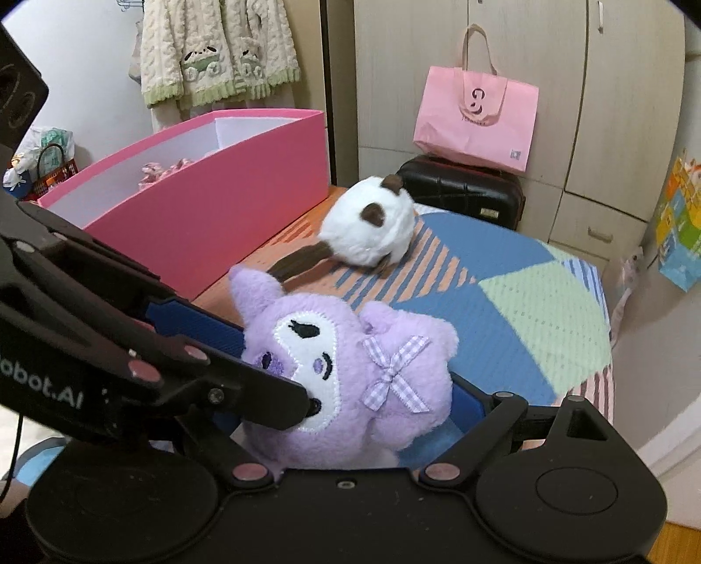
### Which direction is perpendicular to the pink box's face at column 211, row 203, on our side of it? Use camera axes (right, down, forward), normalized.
x=0.86, y=0.33, z=-0.39

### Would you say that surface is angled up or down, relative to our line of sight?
Down

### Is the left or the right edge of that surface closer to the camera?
Left

